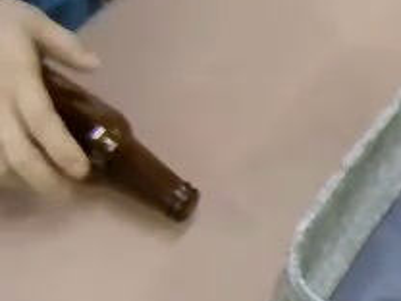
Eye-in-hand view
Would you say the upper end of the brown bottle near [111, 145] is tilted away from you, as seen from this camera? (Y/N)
Y
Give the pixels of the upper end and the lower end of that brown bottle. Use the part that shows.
[41, 70] and [185, 219]
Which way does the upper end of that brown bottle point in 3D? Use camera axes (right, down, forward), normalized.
(-0.68, -0.64, 0.37)
